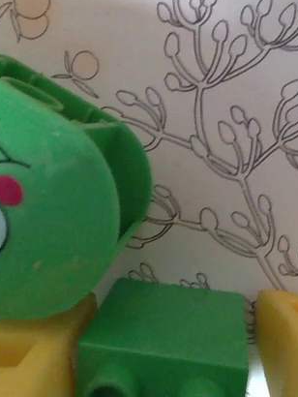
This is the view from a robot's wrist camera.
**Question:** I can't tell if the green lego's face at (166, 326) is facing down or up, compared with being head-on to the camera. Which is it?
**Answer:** up

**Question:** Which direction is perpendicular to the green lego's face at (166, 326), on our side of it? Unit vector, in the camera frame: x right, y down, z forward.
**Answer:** (0.07, -0.95, -0.30)

